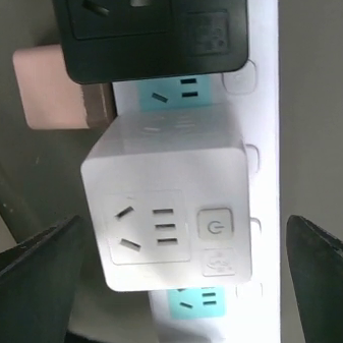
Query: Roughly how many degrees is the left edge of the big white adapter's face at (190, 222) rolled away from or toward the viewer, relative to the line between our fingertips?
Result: 0°.
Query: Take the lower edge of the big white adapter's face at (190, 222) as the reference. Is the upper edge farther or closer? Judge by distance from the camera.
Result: Closer.
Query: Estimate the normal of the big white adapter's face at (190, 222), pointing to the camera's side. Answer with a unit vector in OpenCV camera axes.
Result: [-0.04, 0.39, -0.92]
